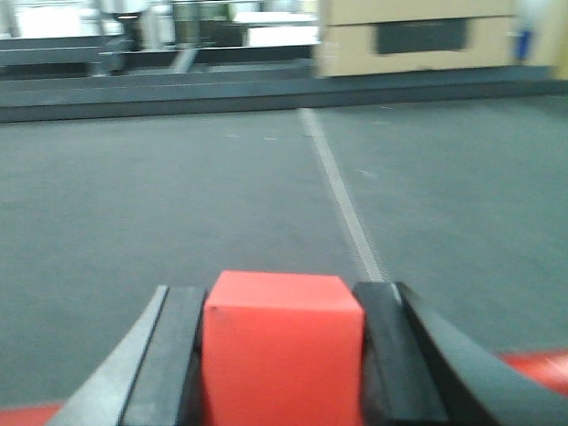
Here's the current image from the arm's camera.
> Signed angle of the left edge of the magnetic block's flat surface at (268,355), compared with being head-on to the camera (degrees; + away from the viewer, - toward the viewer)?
-1
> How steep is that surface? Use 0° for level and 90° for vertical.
60 degrees
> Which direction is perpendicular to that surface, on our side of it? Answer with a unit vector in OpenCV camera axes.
x=0.04, y=0.04, z=-1.00
